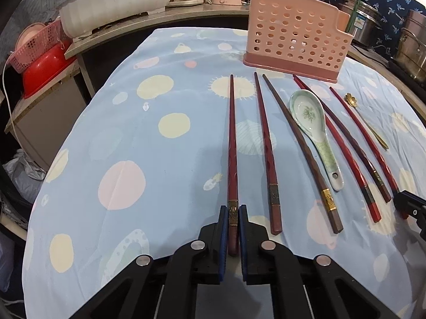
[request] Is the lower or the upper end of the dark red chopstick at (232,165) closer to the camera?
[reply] Lower.
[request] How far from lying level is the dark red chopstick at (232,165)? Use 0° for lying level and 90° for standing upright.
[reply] 1 degree.
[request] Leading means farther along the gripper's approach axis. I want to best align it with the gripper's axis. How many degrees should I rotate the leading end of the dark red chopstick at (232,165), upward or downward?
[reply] Turn it down by 39 degrees.
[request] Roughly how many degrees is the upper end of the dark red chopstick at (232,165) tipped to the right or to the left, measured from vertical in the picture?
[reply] 0 degrees.
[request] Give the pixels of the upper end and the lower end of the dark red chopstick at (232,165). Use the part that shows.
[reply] (231,74) and (233,255)
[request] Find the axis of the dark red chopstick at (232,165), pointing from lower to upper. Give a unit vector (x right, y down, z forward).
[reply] [0.06, -0.79, 0.60]
